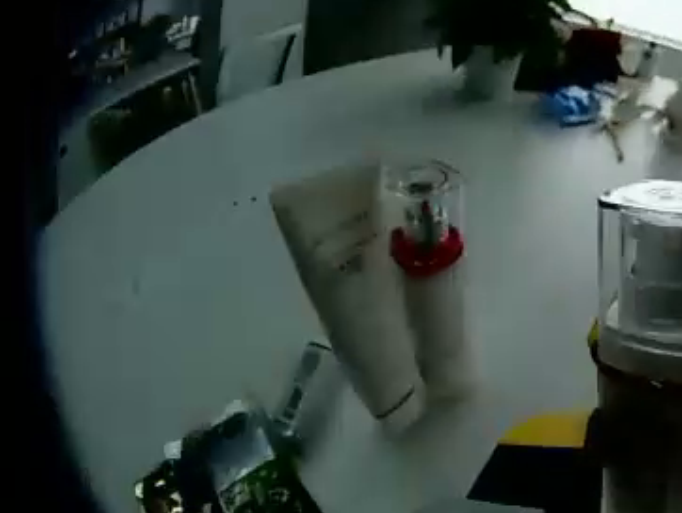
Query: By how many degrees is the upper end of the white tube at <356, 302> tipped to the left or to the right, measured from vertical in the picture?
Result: Left by 19°
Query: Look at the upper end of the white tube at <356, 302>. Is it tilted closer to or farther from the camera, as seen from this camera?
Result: Closer
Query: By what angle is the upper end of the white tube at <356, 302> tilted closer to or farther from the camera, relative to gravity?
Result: Farther by 4°
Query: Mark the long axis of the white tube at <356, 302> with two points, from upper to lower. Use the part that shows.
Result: <323, 173> and <409, 424>
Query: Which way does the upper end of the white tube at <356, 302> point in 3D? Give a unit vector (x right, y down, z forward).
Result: (-0.26, -0.81, -0.53)
